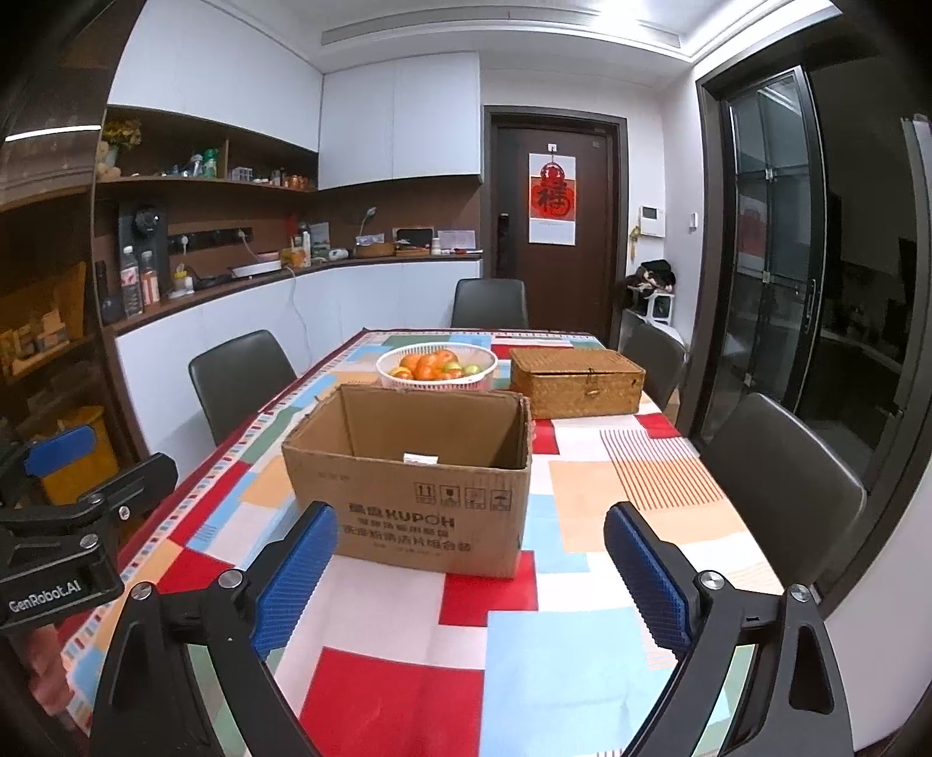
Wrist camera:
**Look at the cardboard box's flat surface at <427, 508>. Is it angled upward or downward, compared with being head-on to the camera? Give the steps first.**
Normal (right, down, forward): x=-0.15, y=0.40, z=-0.91
Result: down

